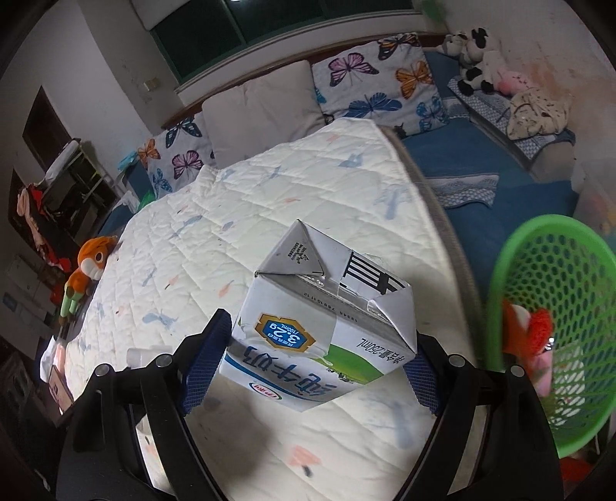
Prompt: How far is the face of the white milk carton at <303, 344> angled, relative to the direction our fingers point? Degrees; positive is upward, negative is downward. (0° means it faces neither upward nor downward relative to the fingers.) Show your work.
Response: Normal (right, down, forward): x=-0.22, y=0.47, z=-0.86
Fingers: x=0.01, y=-0.26, z=0.96
Result: -13

